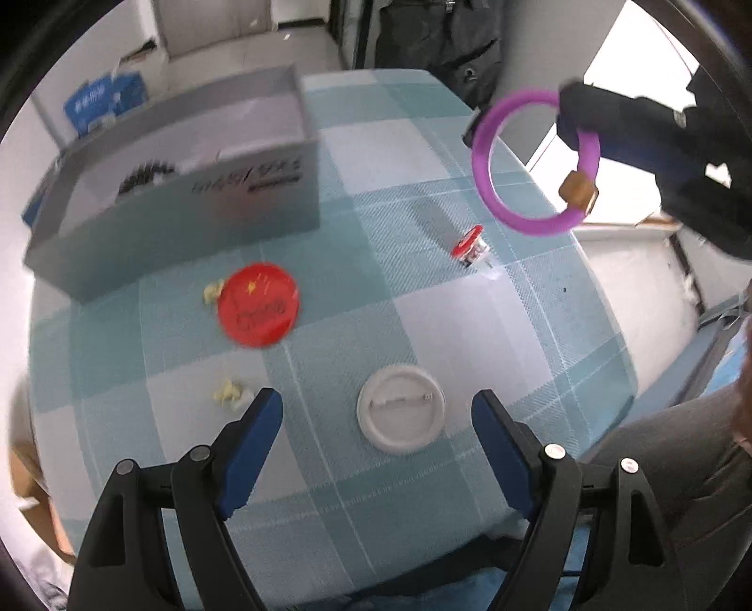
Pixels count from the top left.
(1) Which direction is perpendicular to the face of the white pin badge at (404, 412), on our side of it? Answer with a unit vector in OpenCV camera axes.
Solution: x=0.13, y=-0.34, z=-0.93
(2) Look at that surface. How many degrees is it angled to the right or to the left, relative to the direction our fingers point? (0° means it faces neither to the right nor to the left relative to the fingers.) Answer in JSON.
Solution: {"direction": "right", "degrees": 8}
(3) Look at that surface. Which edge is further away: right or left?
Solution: right
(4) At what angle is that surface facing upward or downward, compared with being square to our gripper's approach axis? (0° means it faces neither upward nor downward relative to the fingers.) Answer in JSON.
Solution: {"direction": "up", "degrees": 33}
